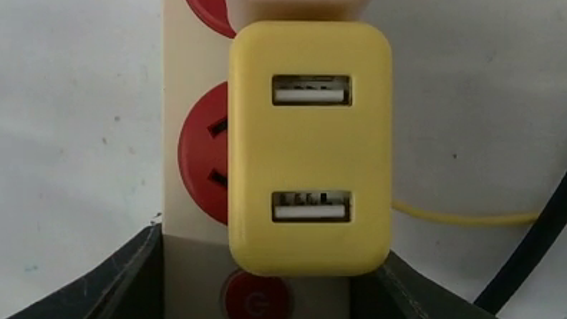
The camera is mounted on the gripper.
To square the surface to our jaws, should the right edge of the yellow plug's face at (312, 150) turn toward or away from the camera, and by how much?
Turn it away from the camera by 3 degrees
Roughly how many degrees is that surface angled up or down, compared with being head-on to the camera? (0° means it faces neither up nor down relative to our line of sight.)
Up by 1 degree
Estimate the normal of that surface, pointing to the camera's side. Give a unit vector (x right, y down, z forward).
x=-0.01, y=-0.01, z=-1.00
